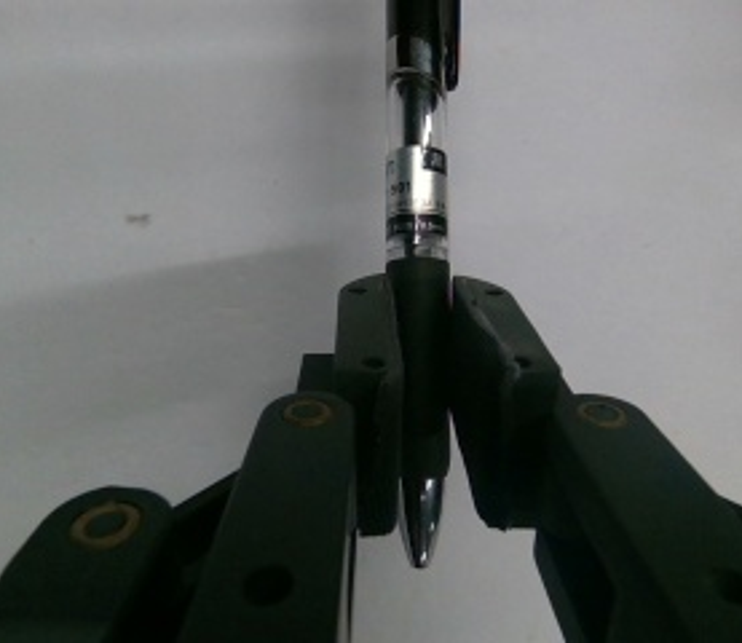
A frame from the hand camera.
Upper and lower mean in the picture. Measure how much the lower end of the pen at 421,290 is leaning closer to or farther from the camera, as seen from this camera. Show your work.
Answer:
Ends: lower 426,566; upper 416,0
Axis, upper to lower (right, down, forward): (0.02, 1.00, -0.01)
Result: 4° closer
